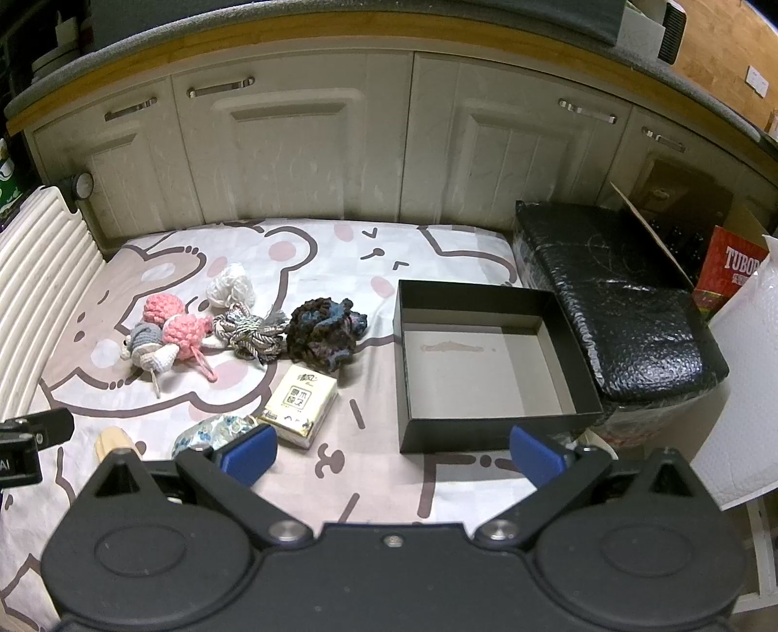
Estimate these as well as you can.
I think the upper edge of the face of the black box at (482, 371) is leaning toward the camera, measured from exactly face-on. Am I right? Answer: no
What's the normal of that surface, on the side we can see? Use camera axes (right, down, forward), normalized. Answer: [0.06, -0.69, -0.72]
